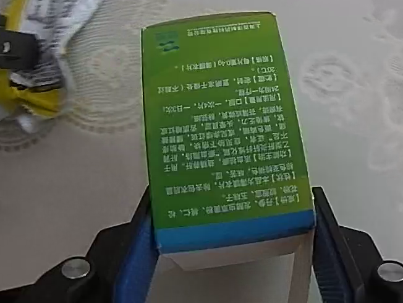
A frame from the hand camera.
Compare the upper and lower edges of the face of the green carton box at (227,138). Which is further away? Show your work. Normal (right, down, forward): (-0.06, -0.26, -0.96)
Result: upper
